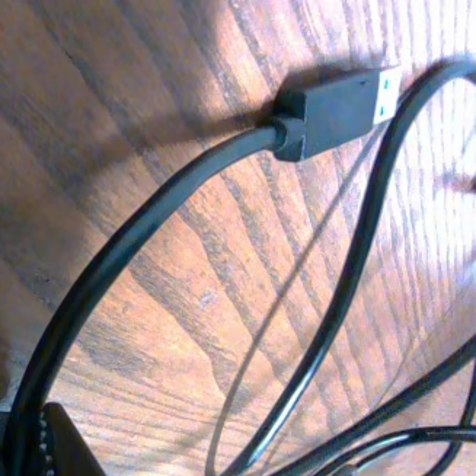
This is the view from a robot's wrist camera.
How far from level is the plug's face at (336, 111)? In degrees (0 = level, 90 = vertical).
5 degrees
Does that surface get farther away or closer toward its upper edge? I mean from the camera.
closer
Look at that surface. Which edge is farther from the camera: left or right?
right
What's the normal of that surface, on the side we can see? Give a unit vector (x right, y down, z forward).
[0.81, 0.33, -0.49]
